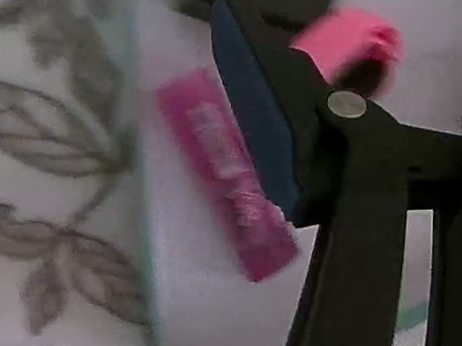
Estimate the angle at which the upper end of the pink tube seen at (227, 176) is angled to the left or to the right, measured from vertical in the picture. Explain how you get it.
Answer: Ends: upper (178, 76); lower (275, 273)
Result: 26° to the left
